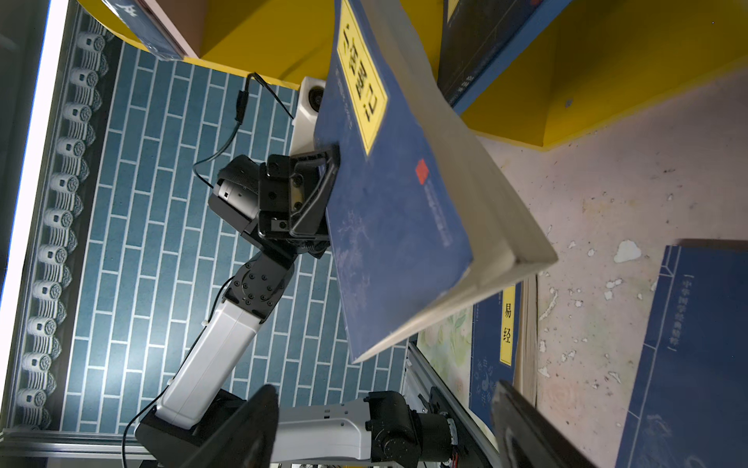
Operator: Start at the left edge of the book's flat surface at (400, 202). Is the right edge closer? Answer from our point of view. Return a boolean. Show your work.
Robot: Normal (right, down, forward): [-0.92, 0.00, -0.39]
Result: True
